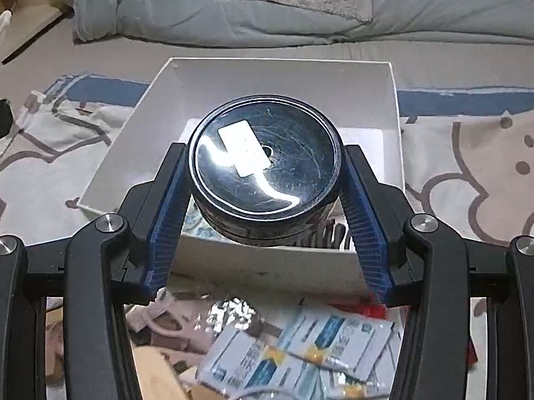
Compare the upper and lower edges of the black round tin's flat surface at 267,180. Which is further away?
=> The upper edge
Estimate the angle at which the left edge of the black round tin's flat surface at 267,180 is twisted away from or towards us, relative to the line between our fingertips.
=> Away from us by 1 degree
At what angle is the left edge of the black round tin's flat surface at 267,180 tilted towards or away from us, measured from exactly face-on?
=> Away from us by 1 degree
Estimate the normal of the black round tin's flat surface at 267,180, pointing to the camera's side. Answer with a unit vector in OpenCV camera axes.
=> x=-0.02, y=-0.40, z=-0.92
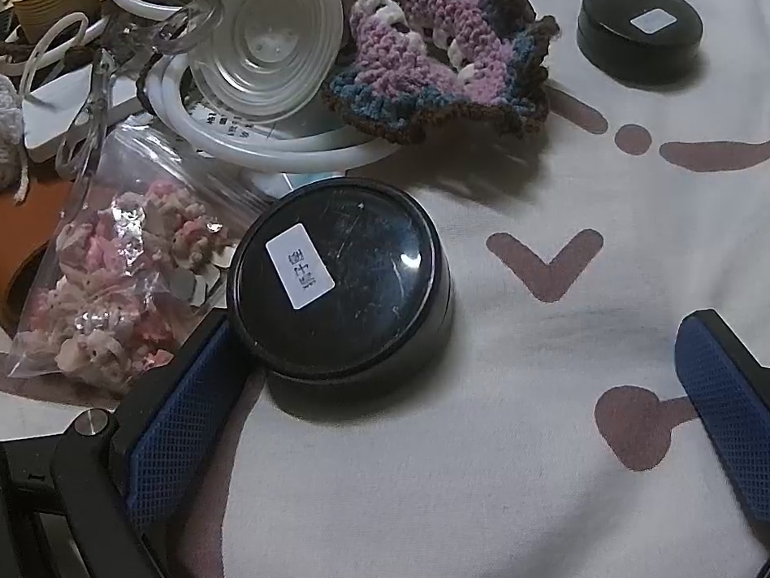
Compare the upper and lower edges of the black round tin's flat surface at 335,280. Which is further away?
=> The upper edge
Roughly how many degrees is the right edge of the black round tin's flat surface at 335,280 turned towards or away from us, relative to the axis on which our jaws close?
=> Towards us by 8 degrees
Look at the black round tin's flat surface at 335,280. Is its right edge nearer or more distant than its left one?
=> Nearer
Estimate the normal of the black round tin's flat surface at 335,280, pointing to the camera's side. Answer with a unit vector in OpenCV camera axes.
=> x=-0.27, y=-0.38, z=-0.88
